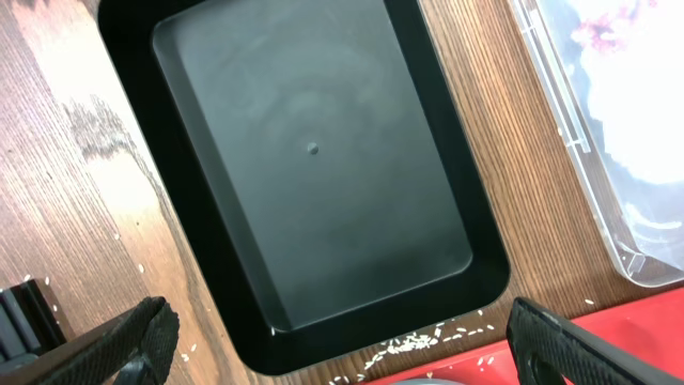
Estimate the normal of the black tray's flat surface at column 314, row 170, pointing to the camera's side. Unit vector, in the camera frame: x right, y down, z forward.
x=-0.05, y=0.10, z=-0.99

